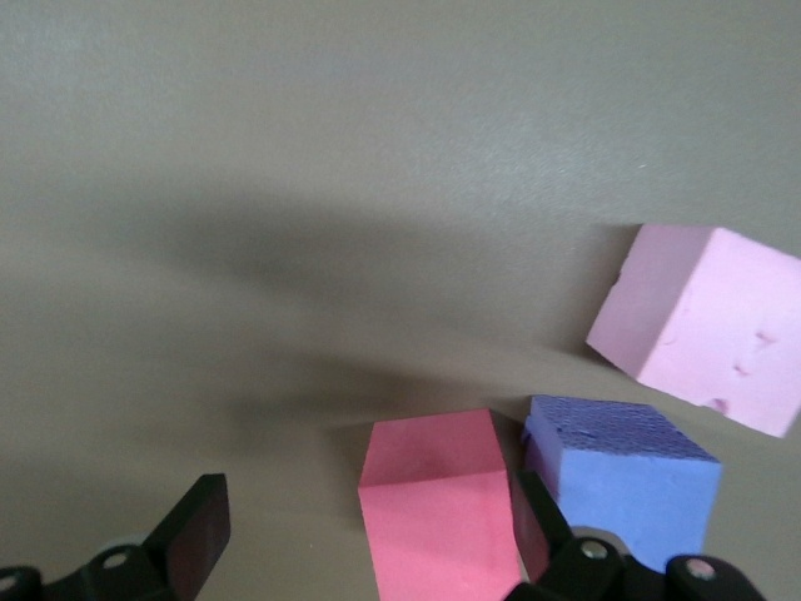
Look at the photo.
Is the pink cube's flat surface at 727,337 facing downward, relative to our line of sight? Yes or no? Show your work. Normal (right, down, forward): x=-0.05, y=0.17, z=-0.98
Result: Yes
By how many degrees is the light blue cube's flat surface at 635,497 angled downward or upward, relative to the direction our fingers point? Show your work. Normal (right, down, forward): x=-0.05, y=0.16, z=-0.99
Fingers: x=0.00, y=-0.11, z=0.99
Result: 3° down
